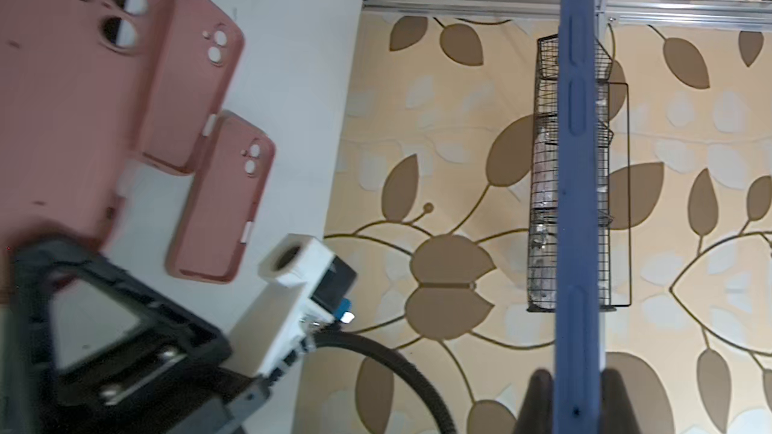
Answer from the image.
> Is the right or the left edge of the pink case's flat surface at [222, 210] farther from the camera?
right
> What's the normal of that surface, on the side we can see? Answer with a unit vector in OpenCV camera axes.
x=0.91, y=0.06, z=-0.40
